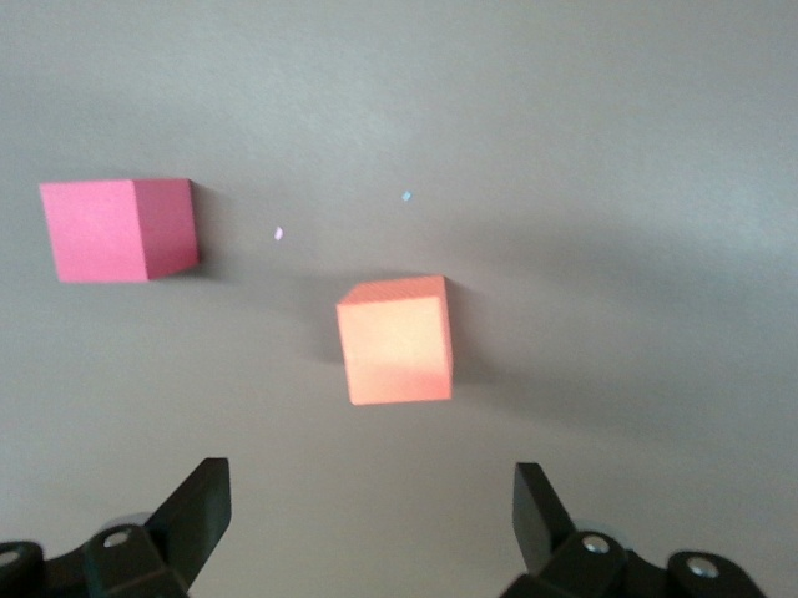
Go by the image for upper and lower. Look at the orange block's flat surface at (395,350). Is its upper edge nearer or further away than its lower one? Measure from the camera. nearer
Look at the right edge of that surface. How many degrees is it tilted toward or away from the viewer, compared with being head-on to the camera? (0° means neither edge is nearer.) 8° toward
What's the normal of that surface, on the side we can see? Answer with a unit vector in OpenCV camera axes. [-0.13, 0.23, -0.96]
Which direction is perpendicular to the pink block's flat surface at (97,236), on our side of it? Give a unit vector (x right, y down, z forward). [-0.12, 0.23, -0.96]
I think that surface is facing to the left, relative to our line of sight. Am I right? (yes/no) yes
